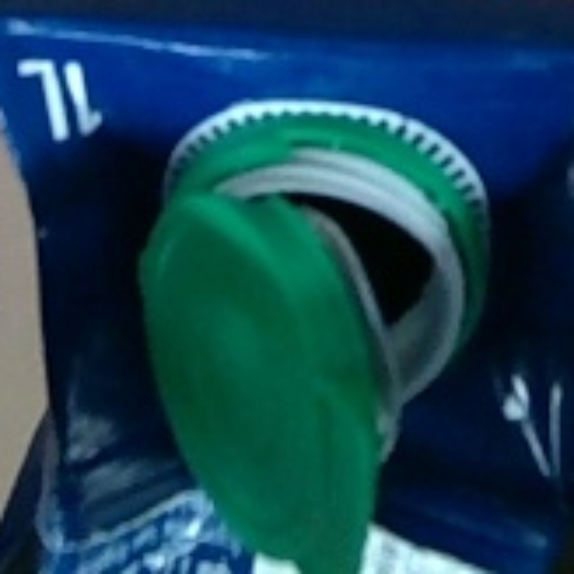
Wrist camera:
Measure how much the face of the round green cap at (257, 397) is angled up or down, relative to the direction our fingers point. 7 degrees down
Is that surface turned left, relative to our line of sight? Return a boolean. true
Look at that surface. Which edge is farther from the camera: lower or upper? lower
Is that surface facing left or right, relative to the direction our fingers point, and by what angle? 34 degrees left
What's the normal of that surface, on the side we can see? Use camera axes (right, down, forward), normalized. (-0.61, 0.46, -0.65)
